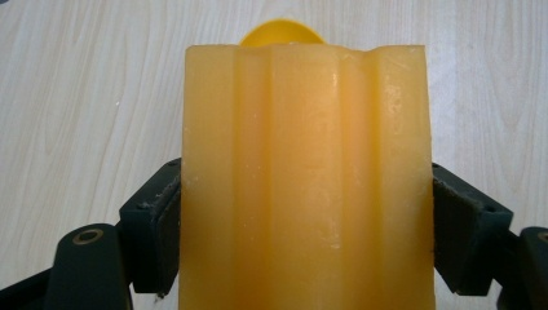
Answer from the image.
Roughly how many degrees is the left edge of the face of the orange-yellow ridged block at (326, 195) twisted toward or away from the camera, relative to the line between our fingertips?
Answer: 5 deg toward
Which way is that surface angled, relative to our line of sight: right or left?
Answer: right
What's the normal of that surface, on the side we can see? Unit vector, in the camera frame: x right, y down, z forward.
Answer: (0.09, -0.05, -0.99)
